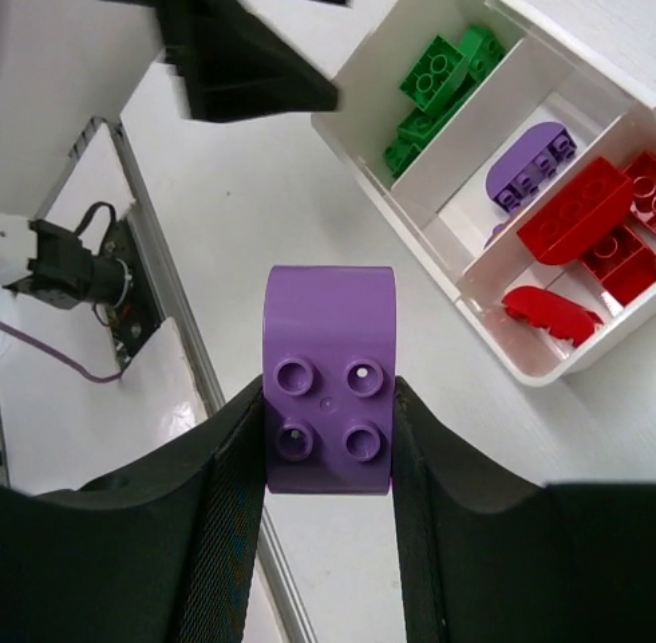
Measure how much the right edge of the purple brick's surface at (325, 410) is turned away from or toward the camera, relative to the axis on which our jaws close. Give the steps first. Normal (right, down, forward): x=-0.06, y=0.31, z=-0.95
Line between the fingertips: x=1.00, y=0.01, z=-0.05
Result: 1° toward.
